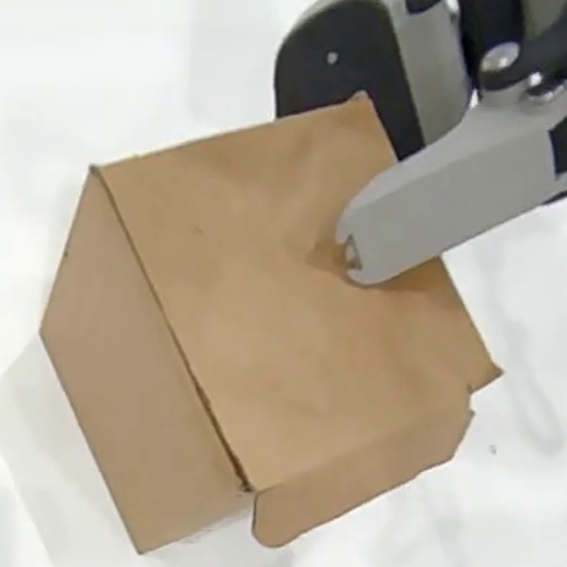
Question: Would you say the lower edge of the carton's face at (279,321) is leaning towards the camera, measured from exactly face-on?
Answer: Yes

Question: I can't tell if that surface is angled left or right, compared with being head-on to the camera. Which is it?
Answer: Right

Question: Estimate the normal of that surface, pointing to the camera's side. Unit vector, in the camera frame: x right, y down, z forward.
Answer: x=0.42, y=-0.50, z=-0.76

